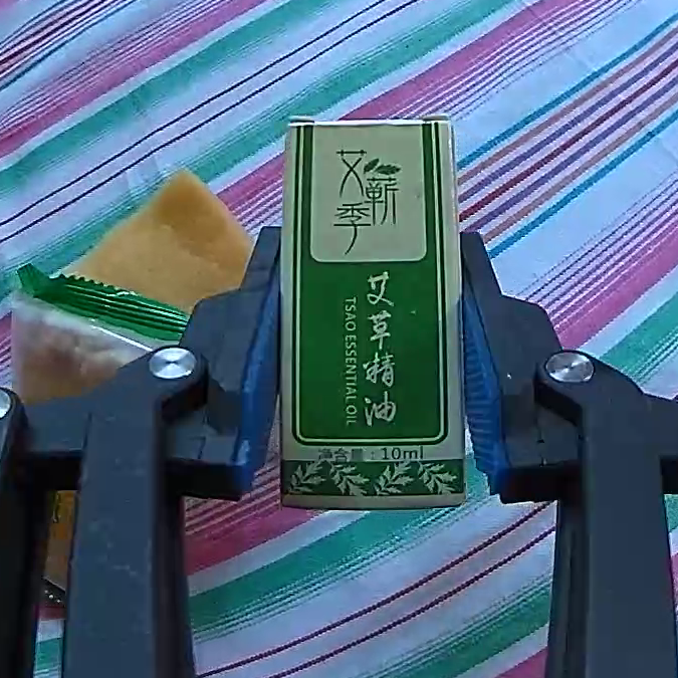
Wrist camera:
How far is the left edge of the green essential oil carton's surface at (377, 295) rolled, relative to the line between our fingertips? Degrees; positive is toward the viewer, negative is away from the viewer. -2
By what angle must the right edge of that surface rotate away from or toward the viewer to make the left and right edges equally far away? turn it 1 degree away from the viewer
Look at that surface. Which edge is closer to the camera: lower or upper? lower
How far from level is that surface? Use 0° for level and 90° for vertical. 8 degrees
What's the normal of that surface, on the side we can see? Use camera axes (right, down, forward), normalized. (-0.08, -0.10, -0.99)
